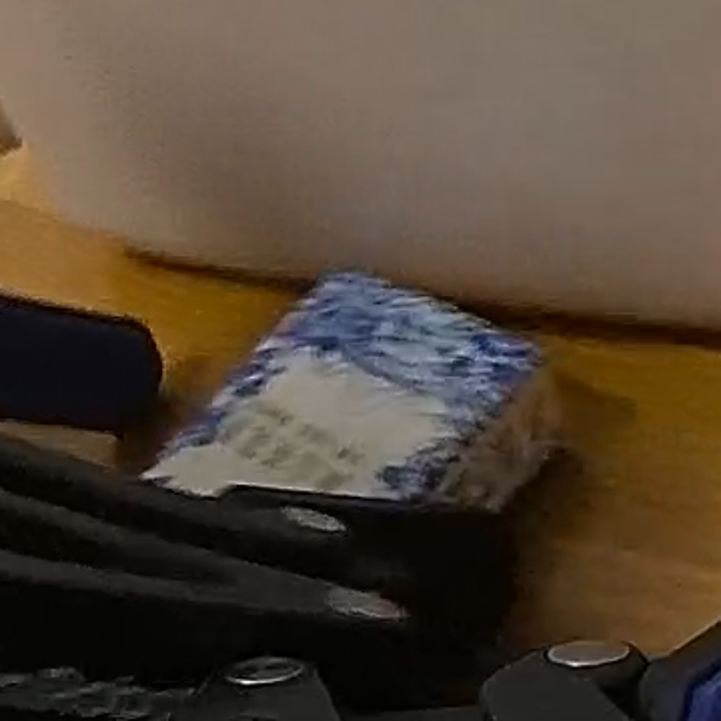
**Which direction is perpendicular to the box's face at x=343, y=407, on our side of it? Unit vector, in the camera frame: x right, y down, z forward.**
x=-0.35, y=-0.68, z=-0.64

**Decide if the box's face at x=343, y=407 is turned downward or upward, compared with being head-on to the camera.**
up

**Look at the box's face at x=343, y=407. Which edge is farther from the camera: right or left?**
left

